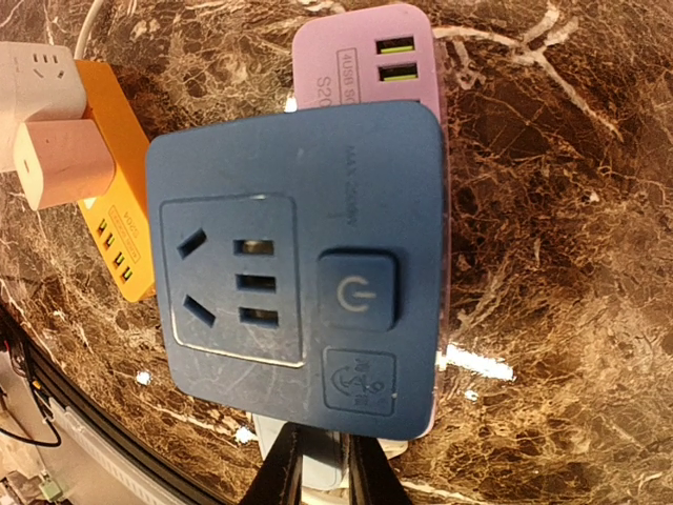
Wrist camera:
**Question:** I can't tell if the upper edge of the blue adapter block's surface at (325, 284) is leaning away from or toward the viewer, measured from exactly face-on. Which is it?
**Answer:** Toward.

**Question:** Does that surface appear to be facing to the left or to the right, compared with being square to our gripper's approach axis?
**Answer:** Left.

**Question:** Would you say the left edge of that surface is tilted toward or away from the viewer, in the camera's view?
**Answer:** Away.

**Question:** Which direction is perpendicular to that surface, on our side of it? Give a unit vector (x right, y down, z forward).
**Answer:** x=-0.29, y=0.18, z=-0.94

